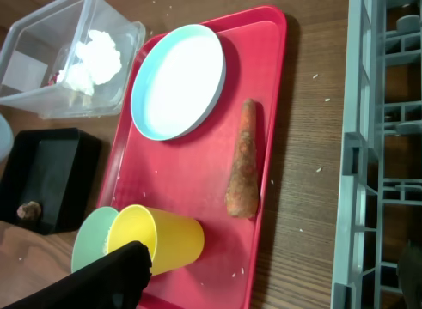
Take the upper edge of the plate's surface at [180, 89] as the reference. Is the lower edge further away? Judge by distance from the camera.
no

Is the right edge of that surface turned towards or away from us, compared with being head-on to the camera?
towards

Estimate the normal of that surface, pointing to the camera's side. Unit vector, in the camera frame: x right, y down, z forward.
x=-0.64, y=-0.23, z=-0.74

